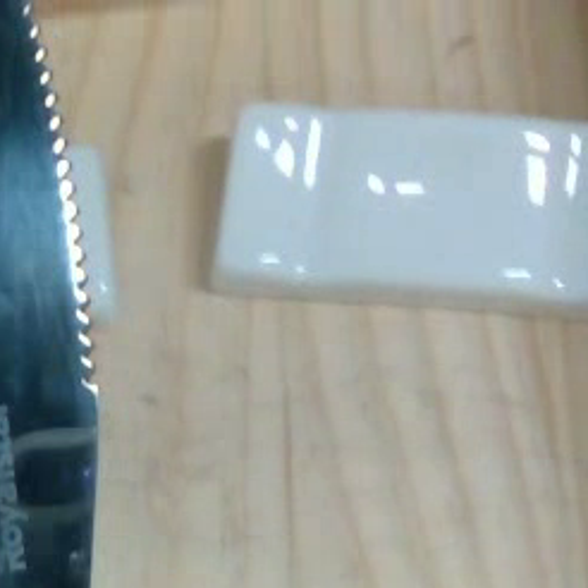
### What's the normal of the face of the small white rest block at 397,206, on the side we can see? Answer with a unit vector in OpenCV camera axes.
x=0.10, y=-0.25, z=-0.96

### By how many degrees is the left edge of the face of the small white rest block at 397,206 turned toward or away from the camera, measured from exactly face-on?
Toward the camera by 10 degrees.

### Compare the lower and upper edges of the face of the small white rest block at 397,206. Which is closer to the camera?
The lower edge.

